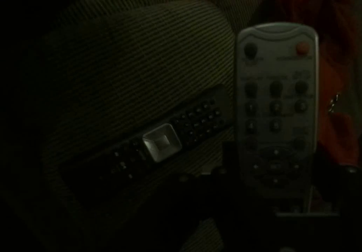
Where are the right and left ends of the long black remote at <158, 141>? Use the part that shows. <231, 99> and <71, 191>
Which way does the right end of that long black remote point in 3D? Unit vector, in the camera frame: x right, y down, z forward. x=0.85, y=-0.49, z=0.19
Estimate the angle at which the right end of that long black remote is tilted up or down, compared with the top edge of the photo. Up by 30°
